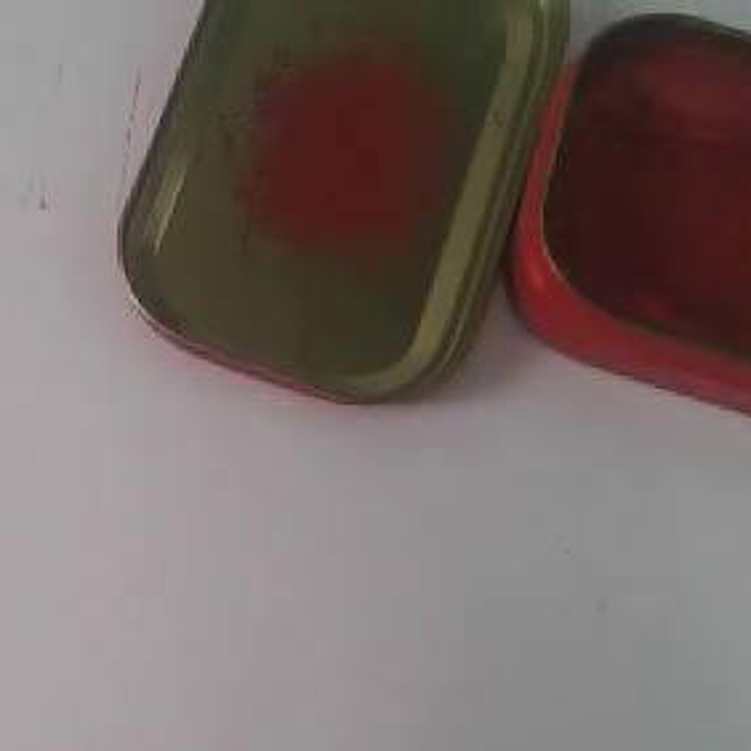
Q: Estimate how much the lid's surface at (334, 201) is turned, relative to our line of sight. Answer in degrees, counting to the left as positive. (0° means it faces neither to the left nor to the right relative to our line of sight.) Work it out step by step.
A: Normal (right, down, forward): (0.30, -0.38, -0.87)
Result: -18
